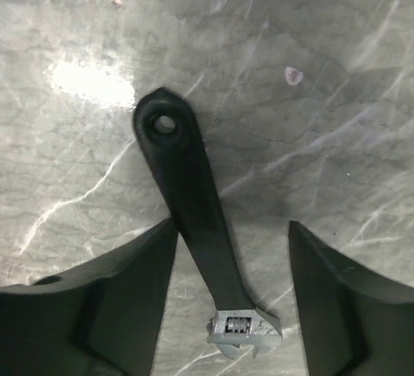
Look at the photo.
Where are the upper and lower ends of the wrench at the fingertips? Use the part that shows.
(156,89) and (249,361)
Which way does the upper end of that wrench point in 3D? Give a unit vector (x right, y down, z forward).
x=-0.24, y=-0.81, z=-0.54
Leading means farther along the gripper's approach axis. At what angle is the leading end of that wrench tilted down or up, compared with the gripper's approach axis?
75° up.
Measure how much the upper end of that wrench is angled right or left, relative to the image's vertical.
19° left.
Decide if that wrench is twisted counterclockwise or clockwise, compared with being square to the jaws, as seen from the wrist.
Counterclockwise.
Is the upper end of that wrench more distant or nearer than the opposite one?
Nearer.
